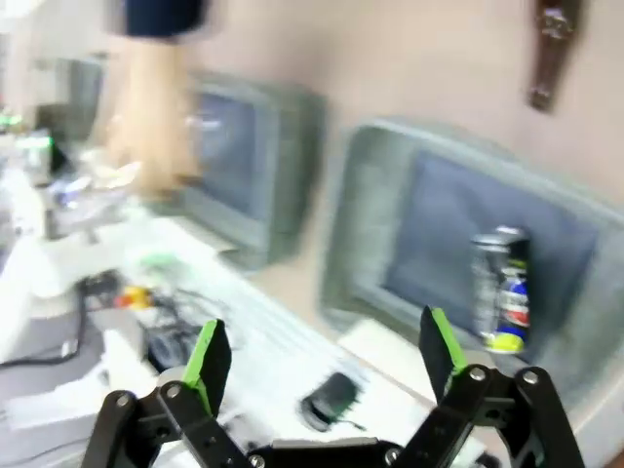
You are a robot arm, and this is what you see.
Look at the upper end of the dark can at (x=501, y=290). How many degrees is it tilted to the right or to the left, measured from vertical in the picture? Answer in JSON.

{"direction": "left", "degrees": 1}

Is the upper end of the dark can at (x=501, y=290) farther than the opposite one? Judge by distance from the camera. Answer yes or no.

No

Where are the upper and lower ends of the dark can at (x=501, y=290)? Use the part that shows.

(x=498, y=226) and (x=500, y=353)

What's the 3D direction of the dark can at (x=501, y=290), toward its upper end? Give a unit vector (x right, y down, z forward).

(-0.15, -0.98, -0.10)

